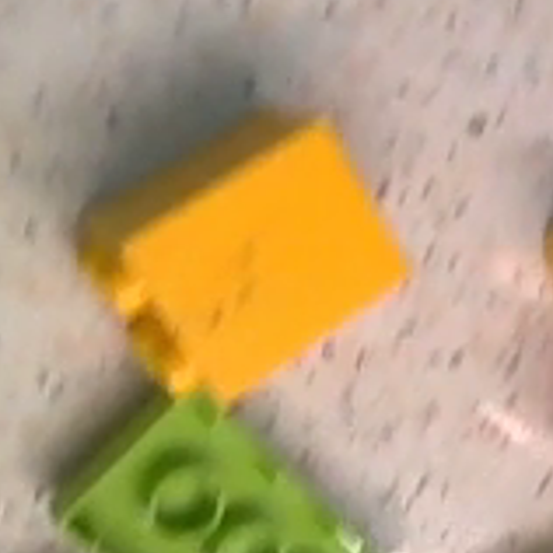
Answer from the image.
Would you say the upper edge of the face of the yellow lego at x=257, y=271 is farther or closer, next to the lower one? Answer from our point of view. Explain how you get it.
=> Normal (right, down, forward): (0.29, 0.17, -0.94)
Result: closer
